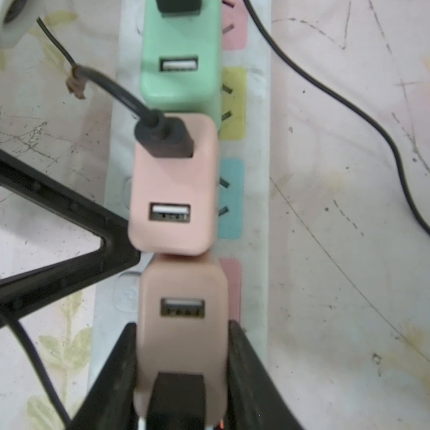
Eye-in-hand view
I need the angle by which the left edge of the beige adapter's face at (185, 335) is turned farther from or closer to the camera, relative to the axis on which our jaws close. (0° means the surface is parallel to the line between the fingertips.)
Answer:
farther by 3 degrees
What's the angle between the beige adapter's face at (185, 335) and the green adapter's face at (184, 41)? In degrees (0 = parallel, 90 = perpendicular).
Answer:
4 degrees
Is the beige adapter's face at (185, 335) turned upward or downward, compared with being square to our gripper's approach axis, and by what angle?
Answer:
up by 36 degrees
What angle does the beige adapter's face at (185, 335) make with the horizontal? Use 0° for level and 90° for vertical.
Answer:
4 degrees
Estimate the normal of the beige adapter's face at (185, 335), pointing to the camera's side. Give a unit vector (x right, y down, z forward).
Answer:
[0.07, -0.05, -1.00]
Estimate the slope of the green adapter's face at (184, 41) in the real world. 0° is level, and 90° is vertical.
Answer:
1 degree
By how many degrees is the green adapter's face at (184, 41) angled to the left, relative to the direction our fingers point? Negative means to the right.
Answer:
8
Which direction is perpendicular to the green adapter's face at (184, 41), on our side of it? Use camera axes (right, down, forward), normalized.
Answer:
[0.01, -0.03, -1.00]
